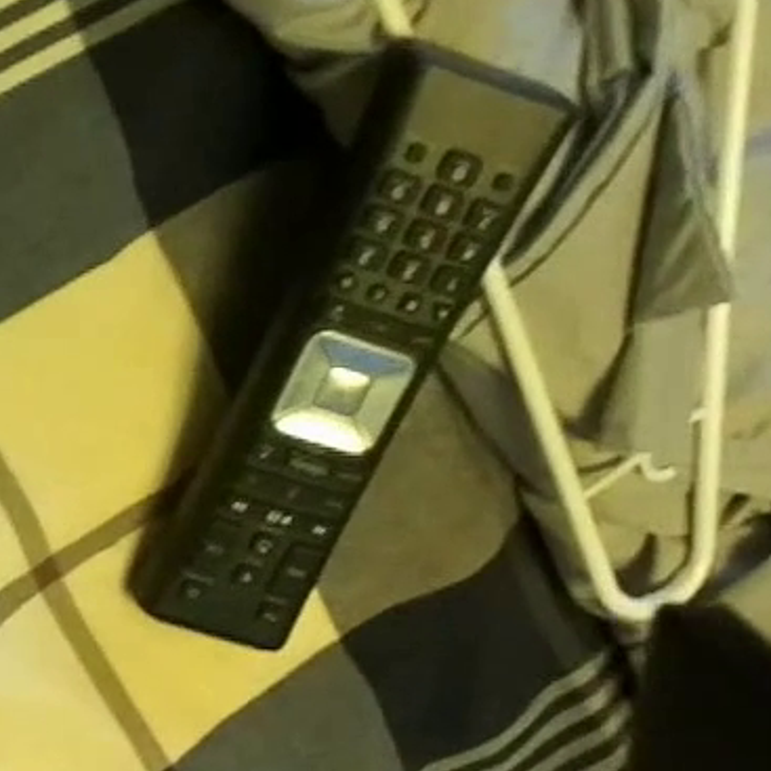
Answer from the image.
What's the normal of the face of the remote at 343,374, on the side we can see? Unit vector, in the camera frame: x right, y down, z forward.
(0.26, 0.41, -0.87)

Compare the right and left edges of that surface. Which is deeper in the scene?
right

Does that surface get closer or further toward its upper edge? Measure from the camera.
closer

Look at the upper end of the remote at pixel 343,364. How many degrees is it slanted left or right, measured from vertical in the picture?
right by 28 deg

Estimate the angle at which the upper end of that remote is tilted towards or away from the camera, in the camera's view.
towards by 17 deg

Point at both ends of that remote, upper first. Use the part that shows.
500,68 and 199,639

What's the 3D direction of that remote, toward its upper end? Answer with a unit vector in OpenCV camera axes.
(0.44, -0.85, -0.28)

